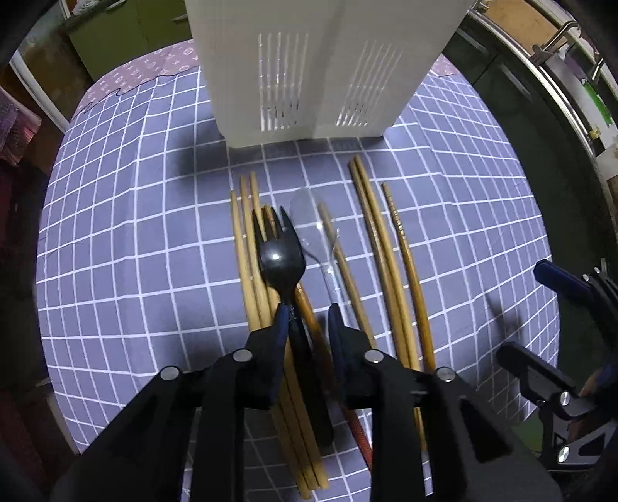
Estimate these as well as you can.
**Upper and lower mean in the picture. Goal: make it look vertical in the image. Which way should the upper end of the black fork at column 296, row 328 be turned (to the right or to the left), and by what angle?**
Turn it 13° to the right

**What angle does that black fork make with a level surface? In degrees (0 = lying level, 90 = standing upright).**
5°

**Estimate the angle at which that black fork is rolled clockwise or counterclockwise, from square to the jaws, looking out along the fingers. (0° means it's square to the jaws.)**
13° counterclockwise

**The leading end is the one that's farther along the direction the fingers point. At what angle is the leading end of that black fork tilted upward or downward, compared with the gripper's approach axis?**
68° upward

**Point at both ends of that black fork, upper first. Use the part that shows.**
column 271, row 206 and column 325, row 446

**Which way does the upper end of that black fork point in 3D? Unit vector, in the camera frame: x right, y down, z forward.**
(-0.21, -0.97, 0.11)

